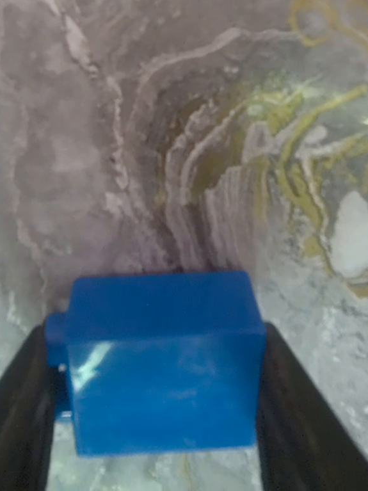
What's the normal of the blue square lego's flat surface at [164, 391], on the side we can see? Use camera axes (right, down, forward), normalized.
x=0.07, y=0.55, z=-0.83

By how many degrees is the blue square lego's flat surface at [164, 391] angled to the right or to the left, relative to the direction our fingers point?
0 deg

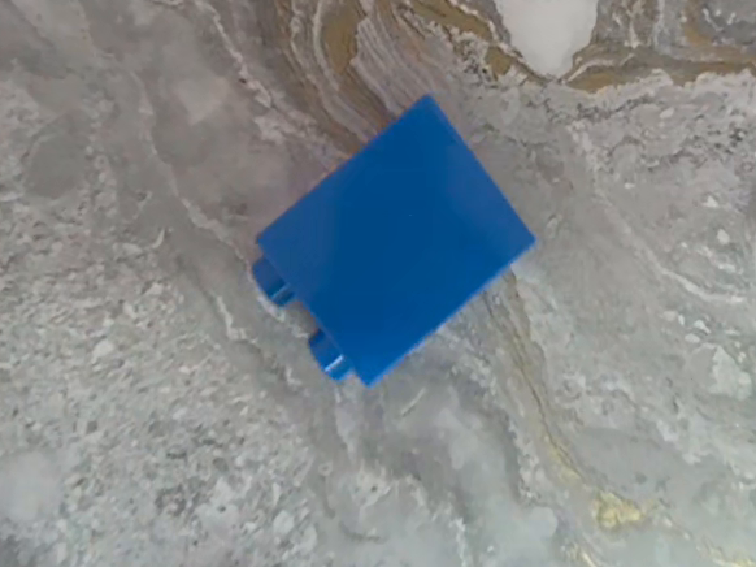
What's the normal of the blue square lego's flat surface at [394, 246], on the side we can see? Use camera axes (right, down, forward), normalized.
x=-0.02, y=0.15, z=-0.99

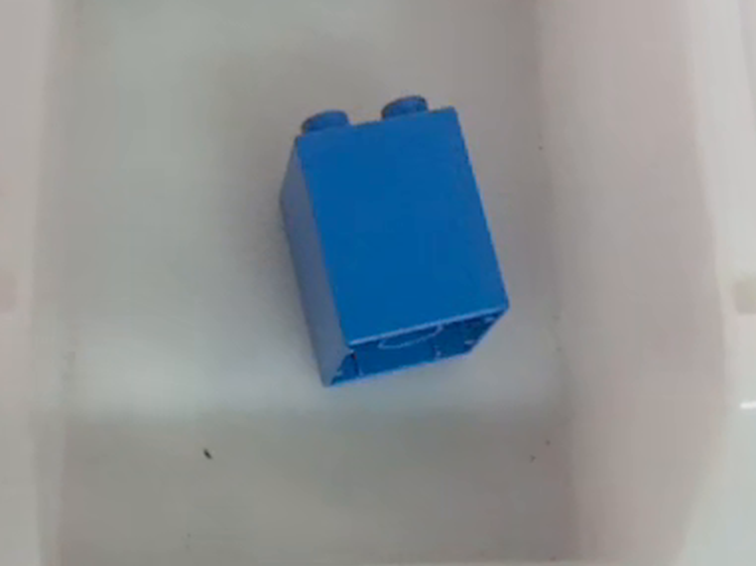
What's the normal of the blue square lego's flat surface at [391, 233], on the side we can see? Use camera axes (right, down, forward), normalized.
x=0.13, y=-0.28, z=-0.95

